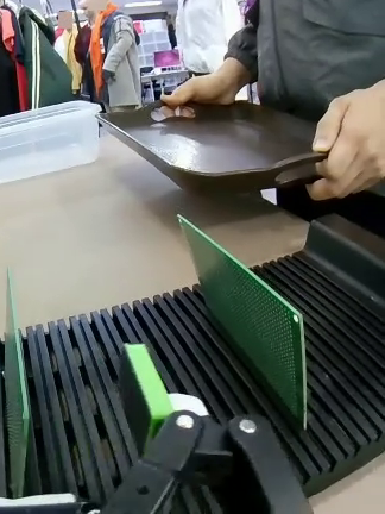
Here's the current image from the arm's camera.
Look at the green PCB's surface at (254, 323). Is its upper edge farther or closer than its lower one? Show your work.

Normal (right, down, forward): x=-0.87, y=0.44, z=-0.24
Result: Closer

